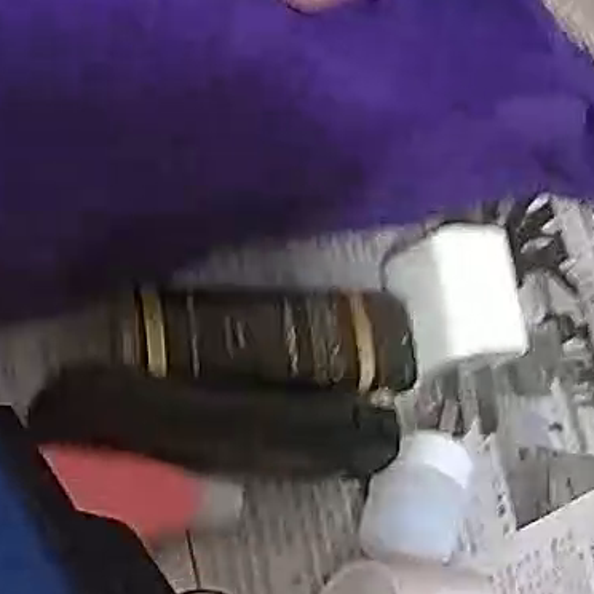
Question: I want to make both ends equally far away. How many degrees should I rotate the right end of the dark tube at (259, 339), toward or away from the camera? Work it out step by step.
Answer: Ends: right (419, 344); left (97, 330)
Axis, left to right (right, down, forward): [0.77, 0.06, 0.63]
Result: turn it 38° toward the camera

